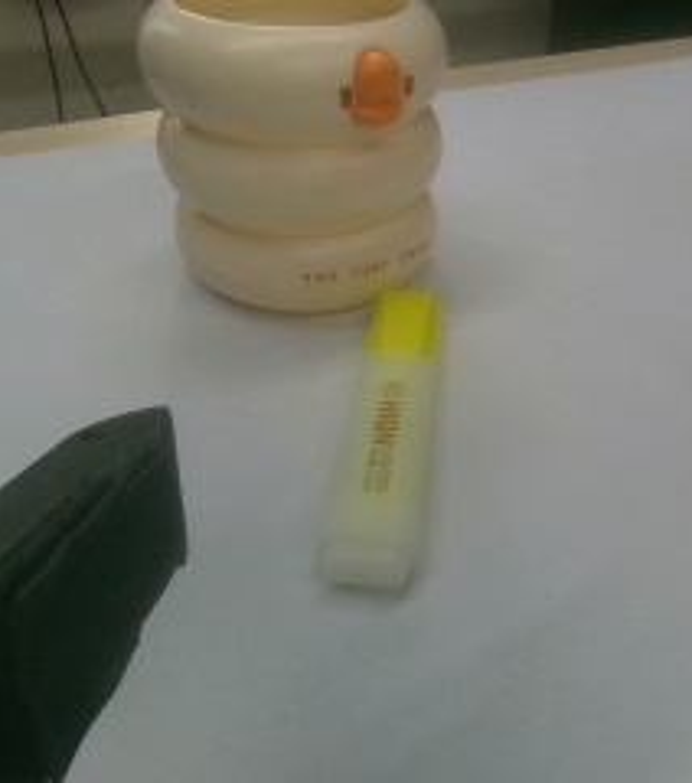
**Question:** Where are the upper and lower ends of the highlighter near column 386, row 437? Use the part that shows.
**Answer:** column 411, row 289 and column 360, row 588

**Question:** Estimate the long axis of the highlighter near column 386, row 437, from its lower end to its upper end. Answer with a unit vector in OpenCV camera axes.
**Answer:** (0.16, -0.67, 0.72)

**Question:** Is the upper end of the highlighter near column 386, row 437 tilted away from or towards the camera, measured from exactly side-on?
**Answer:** Away

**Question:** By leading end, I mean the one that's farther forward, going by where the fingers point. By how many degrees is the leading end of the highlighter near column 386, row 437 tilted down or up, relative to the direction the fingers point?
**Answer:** Up by 25 degrees

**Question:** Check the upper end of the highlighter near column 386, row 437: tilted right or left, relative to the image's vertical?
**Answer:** Right

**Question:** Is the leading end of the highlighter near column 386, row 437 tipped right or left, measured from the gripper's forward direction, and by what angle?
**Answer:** Right by 5 degrees

